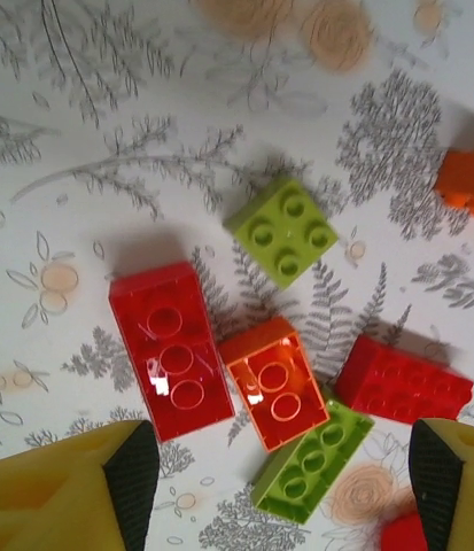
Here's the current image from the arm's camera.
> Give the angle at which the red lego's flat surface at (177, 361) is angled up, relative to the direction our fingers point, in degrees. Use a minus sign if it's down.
9
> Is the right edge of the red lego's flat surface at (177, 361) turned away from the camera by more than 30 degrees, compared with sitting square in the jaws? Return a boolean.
False
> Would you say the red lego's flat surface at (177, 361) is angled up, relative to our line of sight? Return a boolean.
False
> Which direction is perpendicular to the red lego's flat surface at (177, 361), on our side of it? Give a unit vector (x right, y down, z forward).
[0.27, 0.26, -0.93]
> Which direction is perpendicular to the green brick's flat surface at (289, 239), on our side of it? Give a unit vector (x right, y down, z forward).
[0.23, 0.25, -0.94]
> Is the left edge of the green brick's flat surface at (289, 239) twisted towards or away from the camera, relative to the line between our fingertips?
Towards the camera.
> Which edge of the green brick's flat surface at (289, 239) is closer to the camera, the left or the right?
The left edge.
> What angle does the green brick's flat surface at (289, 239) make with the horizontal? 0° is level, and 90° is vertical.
0 degrees.
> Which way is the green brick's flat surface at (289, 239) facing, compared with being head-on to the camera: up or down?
Down.
